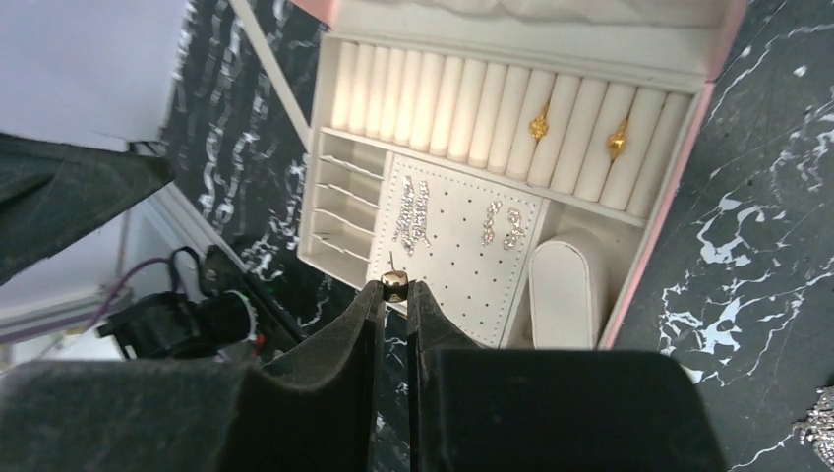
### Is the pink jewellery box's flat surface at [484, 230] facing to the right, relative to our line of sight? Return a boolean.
false

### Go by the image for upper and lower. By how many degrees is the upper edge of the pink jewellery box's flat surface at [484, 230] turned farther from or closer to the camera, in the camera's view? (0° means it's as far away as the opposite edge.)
4° closer

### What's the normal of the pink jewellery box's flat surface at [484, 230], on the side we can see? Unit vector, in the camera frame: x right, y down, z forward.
[-0.52, 0.08, -0.85]

